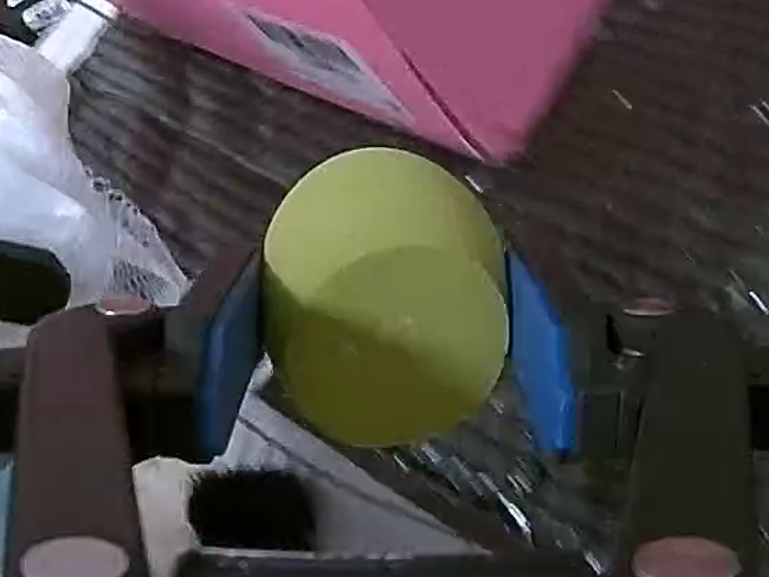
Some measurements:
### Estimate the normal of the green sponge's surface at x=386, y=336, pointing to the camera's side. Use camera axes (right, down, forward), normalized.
x=-0.05, y=0.37, z=-0.93

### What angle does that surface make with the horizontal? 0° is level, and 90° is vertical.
51 degrees.

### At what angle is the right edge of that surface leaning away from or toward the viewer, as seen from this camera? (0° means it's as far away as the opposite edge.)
3 degrees toward.

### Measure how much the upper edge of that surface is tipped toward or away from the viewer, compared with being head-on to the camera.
25 degrees toward.

